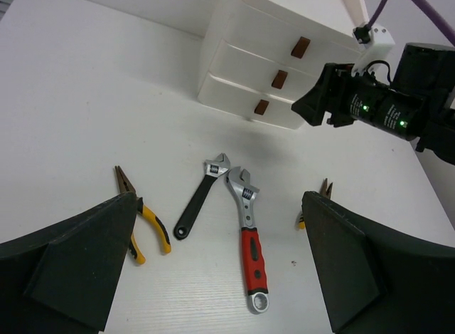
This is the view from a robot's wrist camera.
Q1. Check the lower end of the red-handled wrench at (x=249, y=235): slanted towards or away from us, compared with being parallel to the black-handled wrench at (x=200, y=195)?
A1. away

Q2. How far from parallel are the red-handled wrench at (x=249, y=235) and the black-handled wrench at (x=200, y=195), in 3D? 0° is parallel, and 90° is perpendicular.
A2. 29 deg

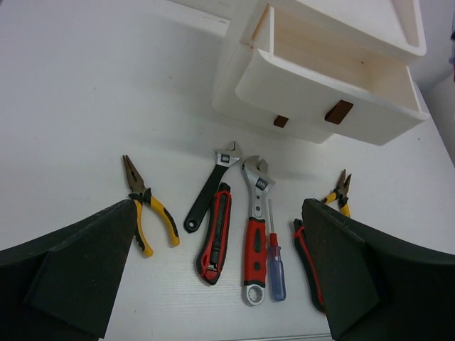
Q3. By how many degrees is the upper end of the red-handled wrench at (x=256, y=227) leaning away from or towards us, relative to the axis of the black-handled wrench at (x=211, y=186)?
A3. towards by 5 deg

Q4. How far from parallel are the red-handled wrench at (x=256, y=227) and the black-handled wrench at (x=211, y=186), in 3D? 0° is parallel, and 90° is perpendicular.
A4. 18 deg

